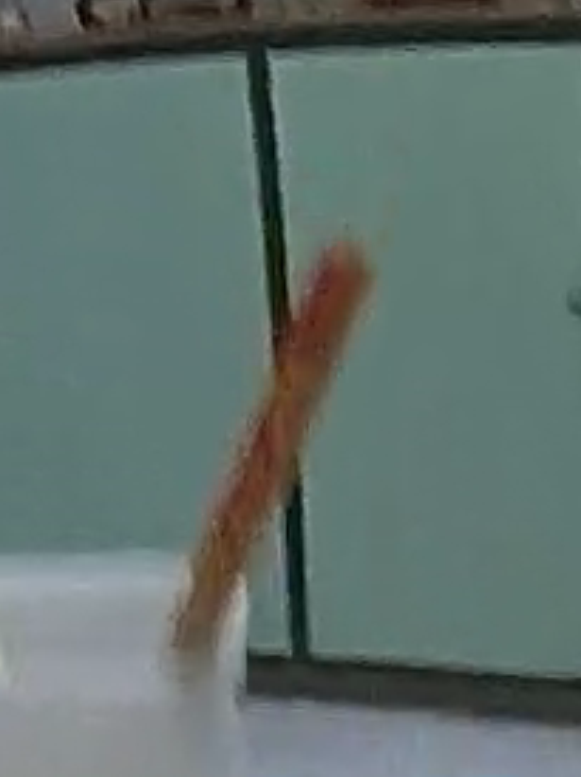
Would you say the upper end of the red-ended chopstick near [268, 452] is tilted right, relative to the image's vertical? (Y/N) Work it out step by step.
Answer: Ends: upper [356, 242]; lower [177, 662]
Result: Y
